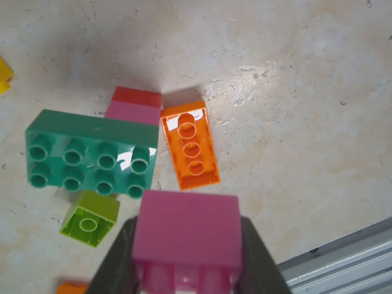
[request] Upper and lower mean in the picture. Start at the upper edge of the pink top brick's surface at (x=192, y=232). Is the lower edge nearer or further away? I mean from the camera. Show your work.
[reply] Normal (right, down, forward): [0.08, -0.54, -0.84]
Result: nearer
